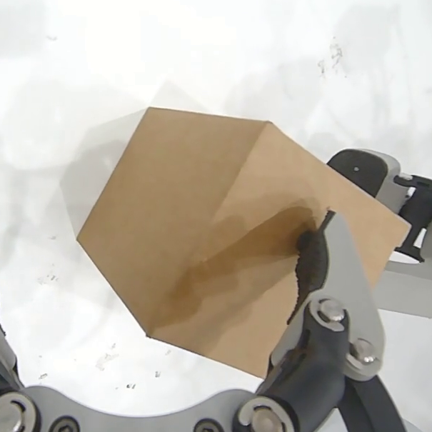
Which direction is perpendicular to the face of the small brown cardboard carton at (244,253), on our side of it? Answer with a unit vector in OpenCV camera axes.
[0.51, 0.27, -0.82]
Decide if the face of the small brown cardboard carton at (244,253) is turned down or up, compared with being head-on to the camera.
Down
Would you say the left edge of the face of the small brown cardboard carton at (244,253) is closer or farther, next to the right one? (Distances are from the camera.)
Closer
